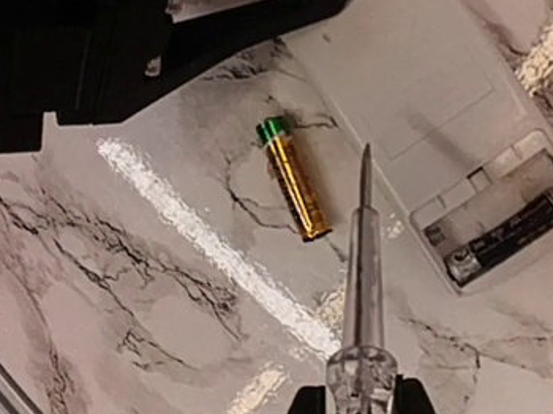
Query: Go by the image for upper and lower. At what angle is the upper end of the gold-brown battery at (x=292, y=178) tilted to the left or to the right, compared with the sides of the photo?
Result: 23 degrees to the left
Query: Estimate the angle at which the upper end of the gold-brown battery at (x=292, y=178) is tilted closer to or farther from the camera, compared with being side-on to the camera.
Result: 4 degrees farther from the camera
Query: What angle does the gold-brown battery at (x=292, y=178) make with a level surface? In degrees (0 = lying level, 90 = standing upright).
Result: 0 degrees
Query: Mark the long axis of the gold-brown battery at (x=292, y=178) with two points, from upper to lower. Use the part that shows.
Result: (x=267, y=118) and (x=318, y=237)
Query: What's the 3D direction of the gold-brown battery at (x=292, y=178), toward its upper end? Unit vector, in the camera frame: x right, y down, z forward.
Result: x=-0.39, y=-0.92, z=0.03
